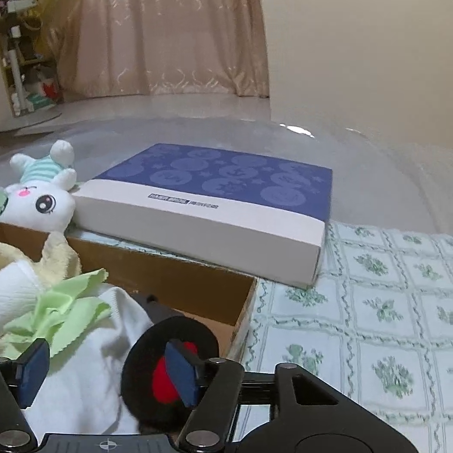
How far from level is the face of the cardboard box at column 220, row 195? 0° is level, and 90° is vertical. 1 deg.
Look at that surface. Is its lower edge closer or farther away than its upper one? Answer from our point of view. Closer.
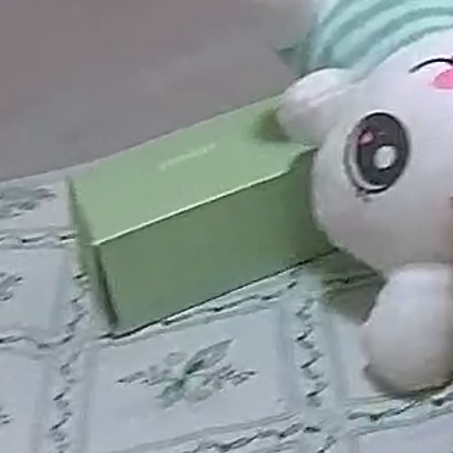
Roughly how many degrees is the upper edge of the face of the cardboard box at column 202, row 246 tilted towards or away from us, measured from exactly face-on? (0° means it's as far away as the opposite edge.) 18 deg towards us.
